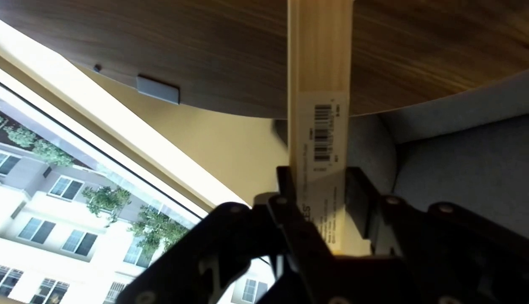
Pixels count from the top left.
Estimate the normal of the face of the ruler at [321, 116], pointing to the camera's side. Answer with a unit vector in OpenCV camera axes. [0.03, 0.24, -0.97]
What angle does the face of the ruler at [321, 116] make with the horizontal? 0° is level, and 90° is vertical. 39°
